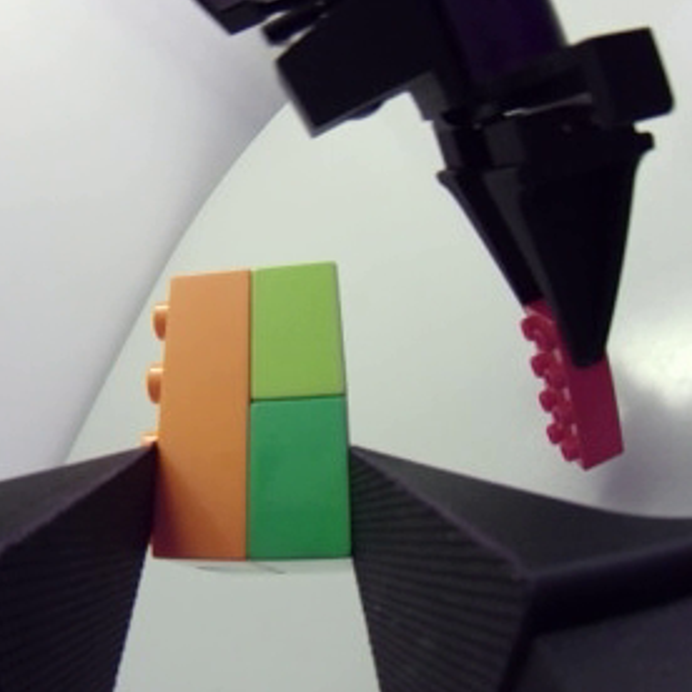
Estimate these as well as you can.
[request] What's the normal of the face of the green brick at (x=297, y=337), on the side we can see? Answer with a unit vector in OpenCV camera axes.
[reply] [0.02, -0.33, -0.94]
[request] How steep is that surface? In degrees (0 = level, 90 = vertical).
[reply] 43°
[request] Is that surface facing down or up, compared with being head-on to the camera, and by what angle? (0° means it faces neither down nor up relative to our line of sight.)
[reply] 20° up
